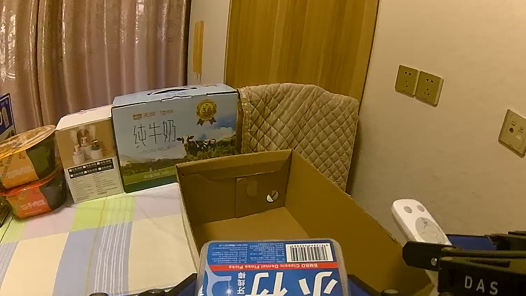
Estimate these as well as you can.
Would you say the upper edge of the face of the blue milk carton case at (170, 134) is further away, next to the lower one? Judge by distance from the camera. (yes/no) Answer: no
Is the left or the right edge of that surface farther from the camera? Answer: the right edge
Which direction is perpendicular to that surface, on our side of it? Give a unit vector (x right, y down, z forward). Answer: (0.45, 0.37, -0.81)
